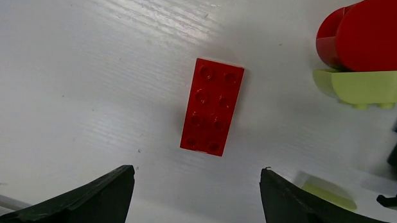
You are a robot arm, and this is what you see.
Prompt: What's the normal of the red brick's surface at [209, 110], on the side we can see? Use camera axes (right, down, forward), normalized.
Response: x=-0.06, y=0.23, z=-0.97

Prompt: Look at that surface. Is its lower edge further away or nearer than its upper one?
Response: further away

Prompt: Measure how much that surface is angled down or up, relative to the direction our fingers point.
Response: 29 degrees up

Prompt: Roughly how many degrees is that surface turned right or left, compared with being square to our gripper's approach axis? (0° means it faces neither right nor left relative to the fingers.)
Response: 1 degree left

